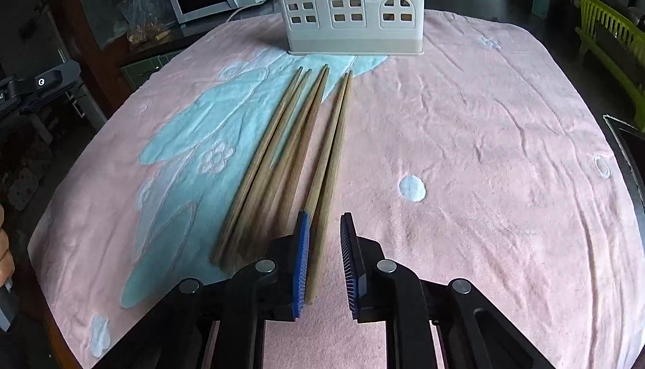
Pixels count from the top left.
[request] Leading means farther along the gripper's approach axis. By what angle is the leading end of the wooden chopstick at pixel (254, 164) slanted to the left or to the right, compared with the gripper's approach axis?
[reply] 13° right.
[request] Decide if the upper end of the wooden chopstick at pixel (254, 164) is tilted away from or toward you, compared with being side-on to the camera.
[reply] Away.
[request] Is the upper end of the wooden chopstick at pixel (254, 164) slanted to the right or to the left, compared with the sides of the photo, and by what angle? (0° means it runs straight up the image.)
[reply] 24° right.
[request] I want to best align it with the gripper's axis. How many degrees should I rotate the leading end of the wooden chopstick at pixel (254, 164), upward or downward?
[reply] Turn it 35° down.
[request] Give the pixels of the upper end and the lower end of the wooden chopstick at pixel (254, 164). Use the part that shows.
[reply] (301, 67) and (214, 264)
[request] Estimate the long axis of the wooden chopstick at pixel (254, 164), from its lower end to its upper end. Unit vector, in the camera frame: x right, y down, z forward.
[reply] x=0.19, y=-0.82, z=0.54
